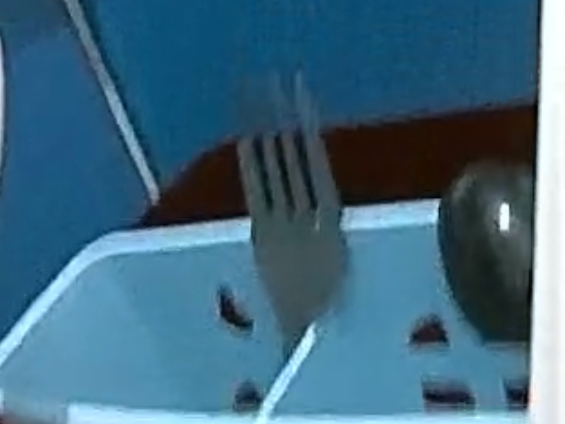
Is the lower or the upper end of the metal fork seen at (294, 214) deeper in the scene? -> Lower.
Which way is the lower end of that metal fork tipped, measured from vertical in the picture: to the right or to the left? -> Right.
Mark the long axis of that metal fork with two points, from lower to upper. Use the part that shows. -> (317, 351) and (274, 77)
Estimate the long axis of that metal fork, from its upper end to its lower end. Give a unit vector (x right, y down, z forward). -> [0.15, 0.92, 0.35]
